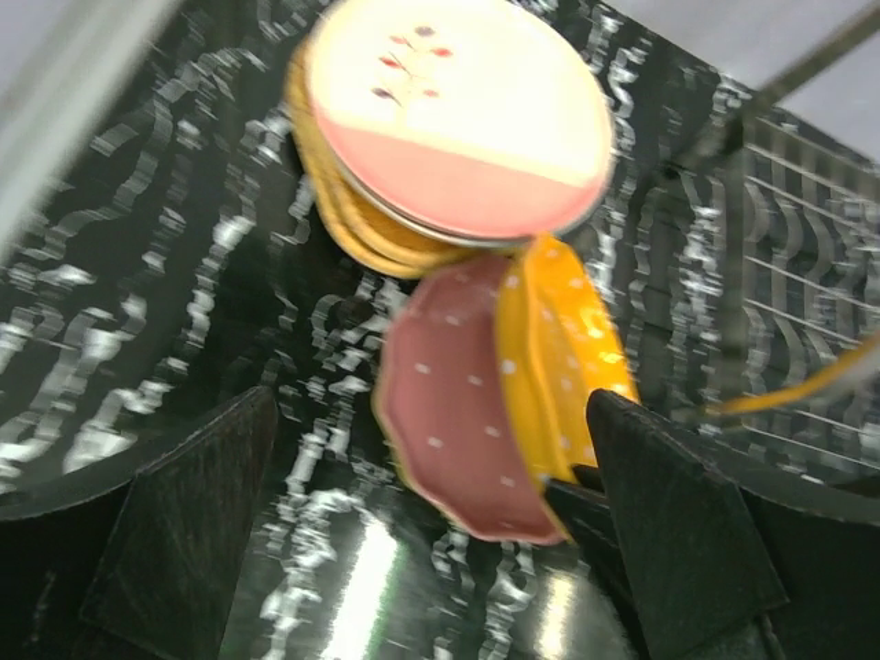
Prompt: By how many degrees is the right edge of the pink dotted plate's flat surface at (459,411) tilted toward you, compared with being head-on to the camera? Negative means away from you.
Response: -26

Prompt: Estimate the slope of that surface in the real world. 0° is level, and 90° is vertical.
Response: 7°.

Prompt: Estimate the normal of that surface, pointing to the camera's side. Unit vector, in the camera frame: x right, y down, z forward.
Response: [0.41, -0.23, -0.88]

